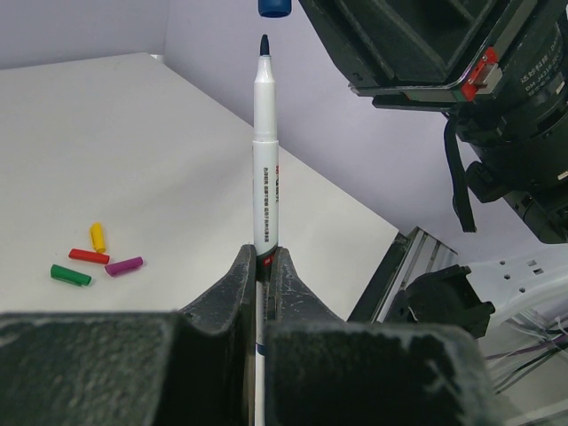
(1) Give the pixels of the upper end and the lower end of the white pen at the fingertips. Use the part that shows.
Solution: x=265, y=35 and x=266, y=281
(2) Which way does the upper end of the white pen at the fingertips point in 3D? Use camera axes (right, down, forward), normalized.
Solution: [0.01, -0.94, -0.34]
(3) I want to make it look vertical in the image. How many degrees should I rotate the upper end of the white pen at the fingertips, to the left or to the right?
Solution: 0°
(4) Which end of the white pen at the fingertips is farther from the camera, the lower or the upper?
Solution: the lower end
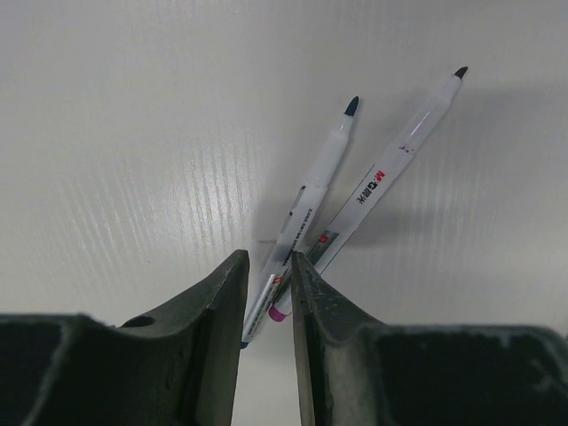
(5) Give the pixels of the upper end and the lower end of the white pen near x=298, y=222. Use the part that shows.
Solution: x=357, y=96 and x=238, y=346
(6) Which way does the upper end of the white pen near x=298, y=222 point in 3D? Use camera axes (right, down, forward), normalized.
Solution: [0.38, -0.85, -0.38]
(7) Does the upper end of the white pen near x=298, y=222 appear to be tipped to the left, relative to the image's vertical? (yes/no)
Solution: no
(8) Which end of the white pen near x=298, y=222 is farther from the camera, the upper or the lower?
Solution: the lower end
